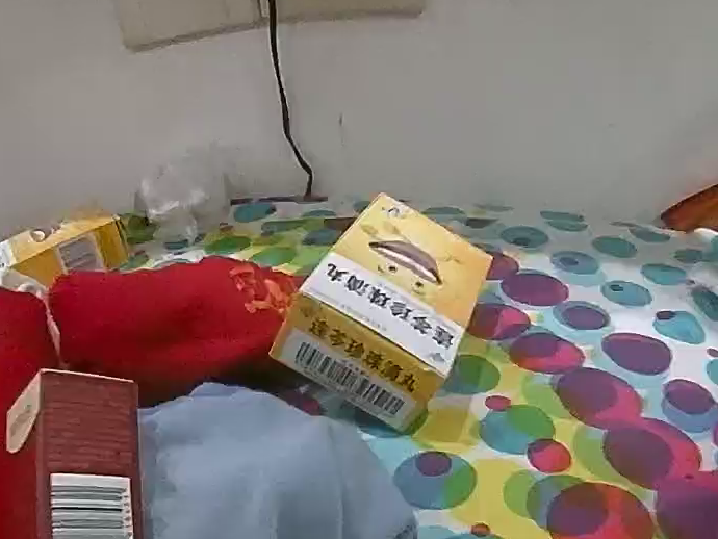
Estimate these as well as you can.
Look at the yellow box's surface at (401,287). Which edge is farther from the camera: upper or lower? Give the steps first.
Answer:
Normal (right, down, forward): (0.40, -0.74, -0.55)
Result: Upper
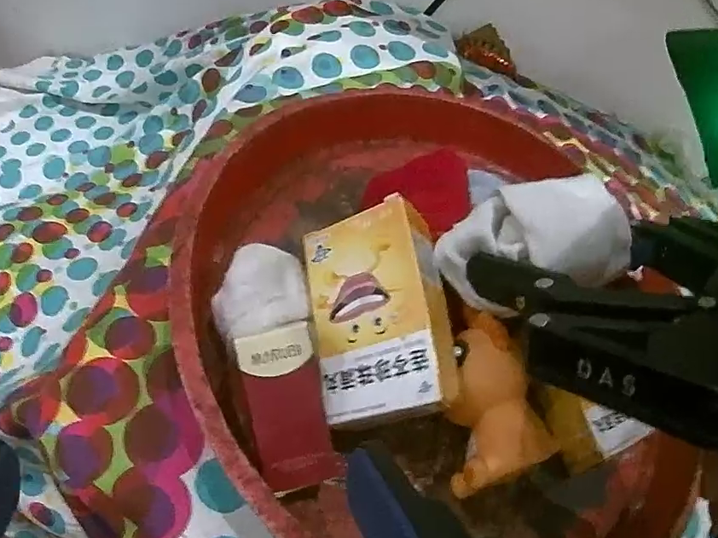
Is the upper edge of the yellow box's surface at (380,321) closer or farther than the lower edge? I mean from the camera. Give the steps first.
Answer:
Normal (right, down, forward): (-0.45, -0.29, -0.85)
Result: Farther
